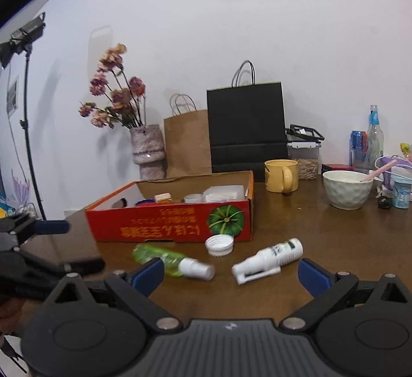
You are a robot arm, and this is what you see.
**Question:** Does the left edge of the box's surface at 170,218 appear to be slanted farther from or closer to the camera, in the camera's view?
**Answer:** Farther

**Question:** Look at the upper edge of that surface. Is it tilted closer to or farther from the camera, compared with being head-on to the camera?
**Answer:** Closer

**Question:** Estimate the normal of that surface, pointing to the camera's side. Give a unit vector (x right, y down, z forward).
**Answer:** (-0.19, 0.32, -0.93)

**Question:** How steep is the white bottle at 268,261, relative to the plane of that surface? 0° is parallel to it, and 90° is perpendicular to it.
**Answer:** 25°

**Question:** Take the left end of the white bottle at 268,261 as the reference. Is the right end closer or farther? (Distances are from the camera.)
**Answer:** Farther

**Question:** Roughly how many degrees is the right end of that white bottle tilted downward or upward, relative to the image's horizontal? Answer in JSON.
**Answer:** {"direction": "up", "degrees": 25}

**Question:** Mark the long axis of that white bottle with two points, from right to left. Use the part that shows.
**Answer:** 302,245 and 234,277

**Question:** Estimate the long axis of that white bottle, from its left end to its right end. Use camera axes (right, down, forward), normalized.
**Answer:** (0.94, -0.32, 0.15)

